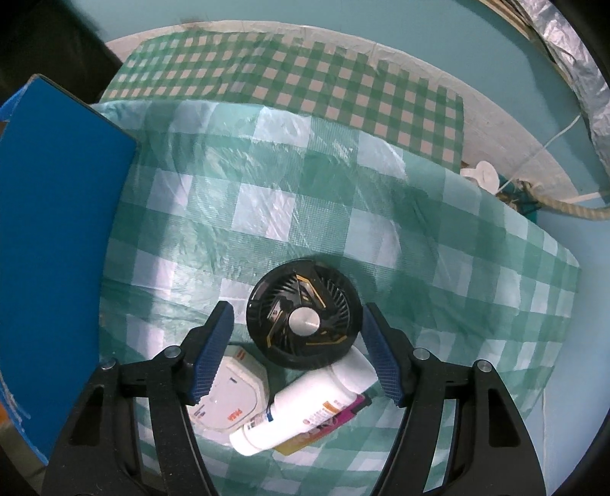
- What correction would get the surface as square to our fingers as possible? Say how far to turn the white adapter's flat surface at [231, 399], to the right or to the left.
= turn it right by 1 degree
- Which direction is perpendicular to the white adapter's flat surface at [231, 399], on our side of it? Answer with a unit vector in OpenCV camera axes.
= x=0.03, y=-0.03, z=-1.00
